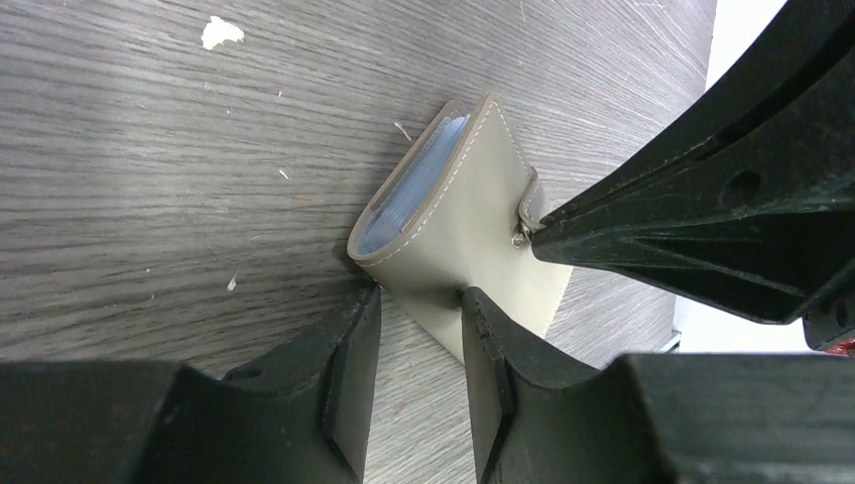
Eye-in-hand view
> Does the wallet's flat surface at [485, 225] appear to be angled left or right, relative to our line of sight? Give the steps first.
Normal (right, down, forward): x=0.73, y=0.15, z=-0.67
Result: Right
